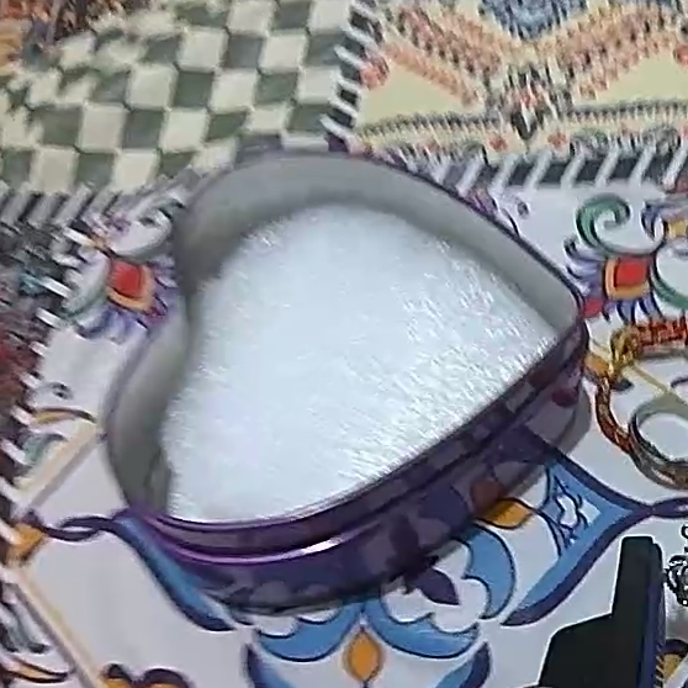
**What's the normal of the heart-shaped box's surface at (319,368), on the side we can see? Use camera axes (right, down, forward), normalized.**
(-0.21, -0.61, -0.77)

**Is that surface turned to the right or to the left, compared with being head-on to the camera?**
To the left

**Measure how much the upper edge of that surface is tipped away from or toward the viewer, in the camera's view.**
37 deg away from the viewer

